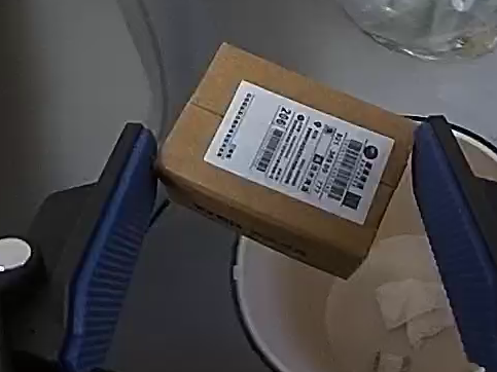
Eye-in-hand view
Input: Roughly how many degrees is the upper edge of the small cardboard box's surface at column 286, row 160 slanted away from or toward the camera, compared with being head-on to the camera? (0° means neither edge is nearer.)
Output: 17° away
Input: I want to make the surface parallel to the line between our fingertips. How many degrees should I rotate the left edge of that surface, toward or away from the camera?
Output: turn it 2° away from the camera
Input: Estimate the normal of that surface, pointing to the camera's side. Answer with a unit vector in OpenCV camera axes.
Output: (-0.01, -0.25, -0.97)
